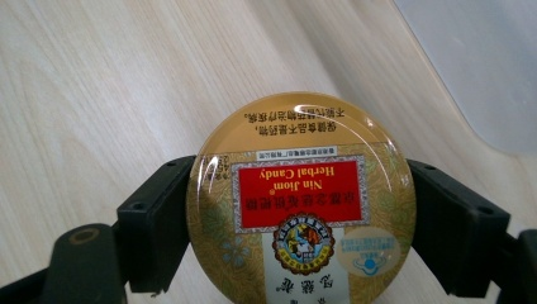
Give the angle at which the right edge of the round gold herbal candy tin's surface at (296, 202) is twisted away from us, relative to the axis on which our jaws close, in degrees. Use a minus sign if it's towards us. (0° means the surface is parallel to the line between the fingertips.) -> -1
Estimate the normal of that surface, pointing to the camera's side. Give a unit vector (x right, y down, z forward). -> (-0.01, -0.05, -1.00)
